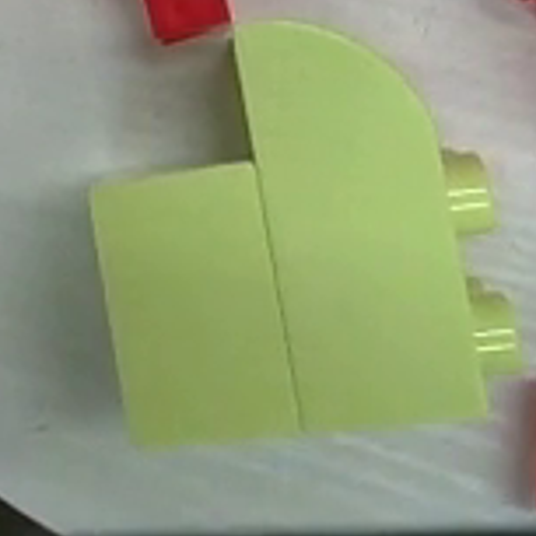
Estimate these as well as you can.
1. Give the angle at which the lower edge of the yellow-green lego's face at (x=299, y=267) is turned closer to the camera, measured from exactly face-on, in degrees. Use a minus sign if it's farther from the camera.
-5
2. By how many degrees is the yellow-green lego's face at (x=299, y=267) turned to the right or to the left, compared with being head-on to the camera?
To the right by 2 degrees
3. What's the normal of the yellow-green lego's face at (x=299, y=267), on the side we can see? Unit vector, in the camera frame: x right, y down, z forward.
[0.02, 0.09, -1.00]
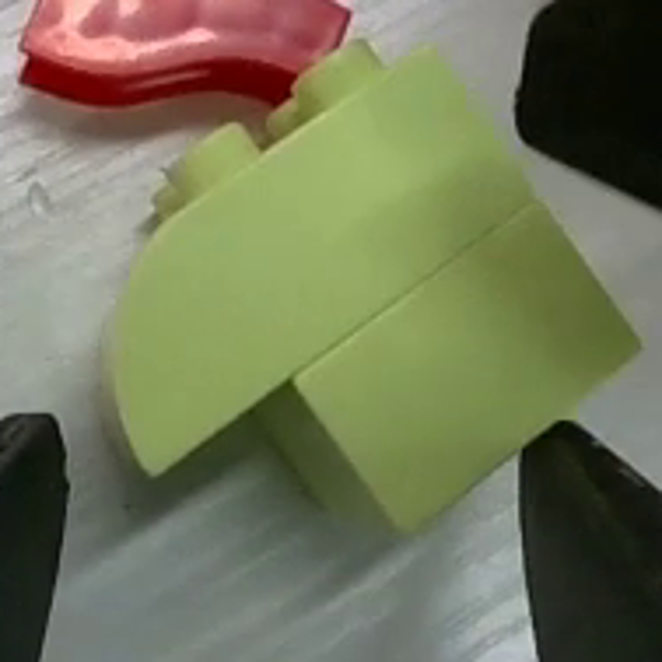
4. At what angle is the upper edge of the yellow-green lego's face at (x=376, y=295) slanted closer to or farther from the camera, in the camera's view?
Farther from the camera by 4 degrees
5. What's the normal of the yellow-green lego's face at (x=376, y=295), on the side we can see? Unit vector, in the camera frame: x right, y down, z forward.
[0.18, -0.05, -0.98]
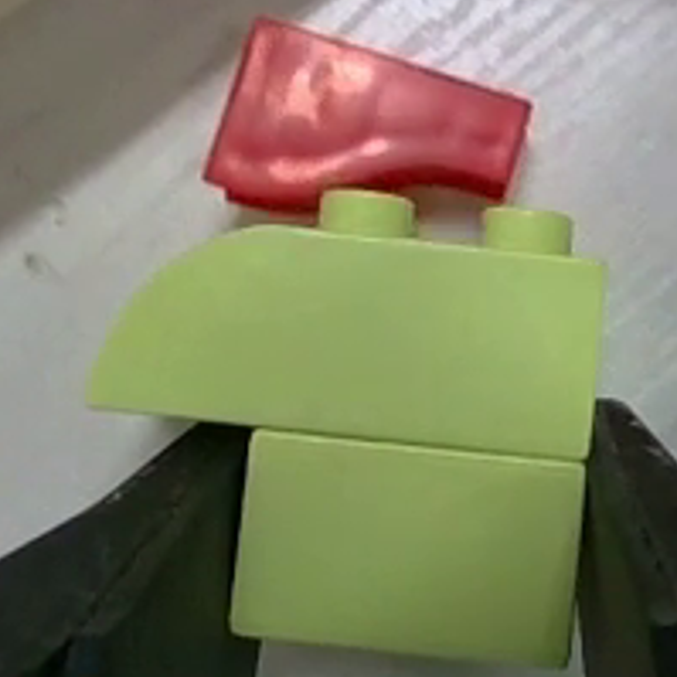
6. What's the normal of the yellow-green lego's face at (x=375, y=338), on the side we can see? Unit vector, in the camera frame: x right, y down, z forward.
[-0.10, -0.04, -0.99]
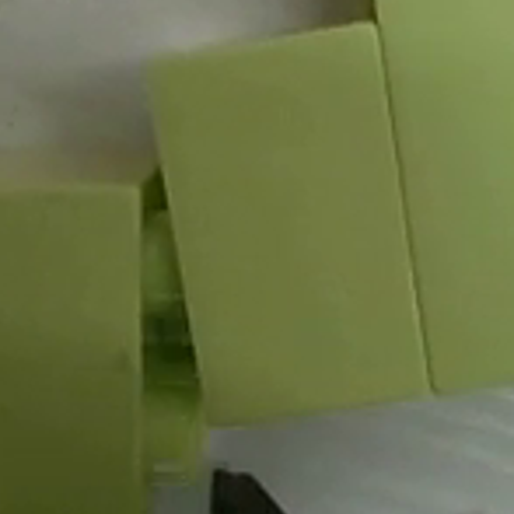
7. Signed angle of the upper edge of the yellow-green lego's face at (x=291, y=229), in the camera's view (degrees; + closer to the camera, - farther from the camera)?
9
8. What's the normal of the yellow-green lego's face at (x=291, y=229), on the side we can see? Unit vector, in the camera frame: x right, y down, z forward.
[-0.07, 0.17, -0.98]
